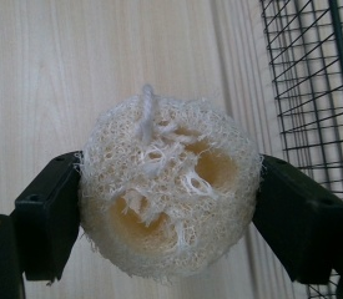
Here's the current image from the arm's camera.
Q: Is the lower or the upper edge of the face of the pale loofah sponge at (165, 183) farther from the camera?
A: lower
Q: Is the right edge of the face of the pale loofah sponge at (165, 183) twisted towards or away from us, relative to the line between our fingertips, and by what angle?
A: 1 degree away
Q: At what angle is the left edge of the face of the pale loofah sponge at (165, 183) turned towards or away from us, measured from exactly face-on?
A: 7 degrees towards
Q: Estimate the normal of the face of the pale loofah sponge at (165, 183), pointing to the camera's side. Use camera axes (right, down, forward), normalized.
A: [0.14, 0.16, -0.98]
